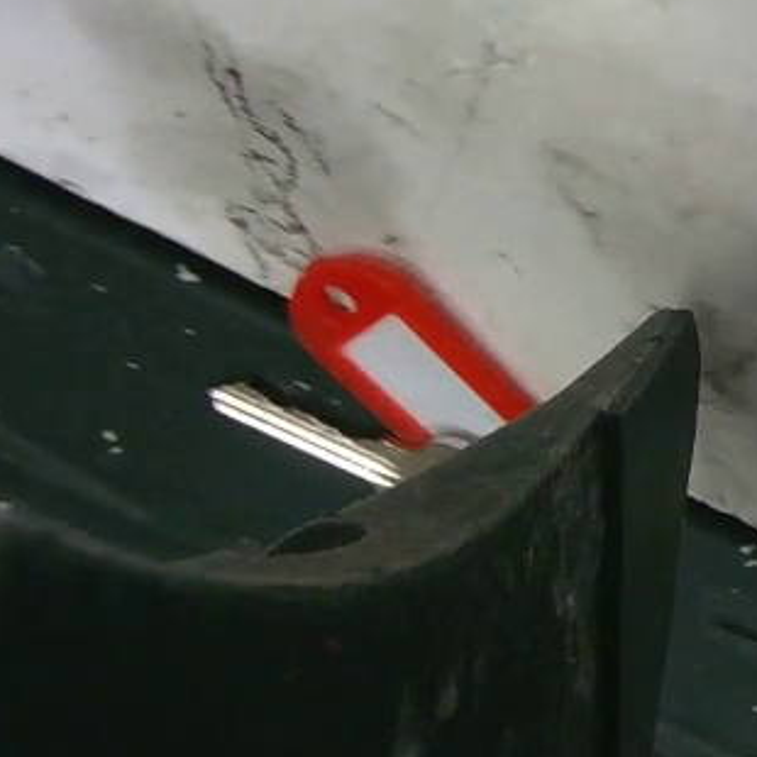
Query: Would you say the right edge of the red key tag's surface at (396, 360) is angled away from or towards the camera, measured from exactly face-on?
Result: Towards.
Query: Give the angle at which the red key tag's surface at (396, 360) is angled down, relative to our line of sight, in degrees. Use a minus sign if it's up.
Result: 35
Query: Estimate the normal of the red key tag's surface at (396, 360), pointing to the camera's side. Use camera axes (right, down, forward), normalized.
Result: [-0.43, 0.54, -0.73]
